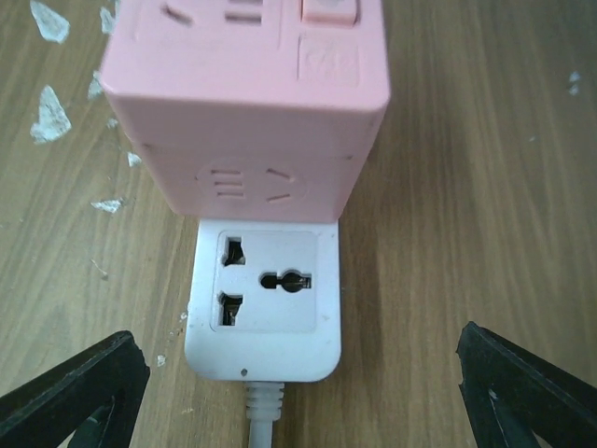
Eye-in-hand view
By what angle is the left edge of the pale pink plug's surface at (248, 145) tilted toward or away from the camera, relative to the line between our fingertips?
away by 1°

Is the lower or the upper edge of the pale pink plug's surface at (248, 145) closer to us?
upper

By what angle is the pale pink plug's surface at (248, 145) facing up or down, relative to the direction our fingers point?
down by 40°

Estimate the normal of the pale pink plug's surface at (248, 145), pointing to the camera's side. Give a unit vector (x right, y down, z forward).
x=-0.01, y=0.91, z=-0.41

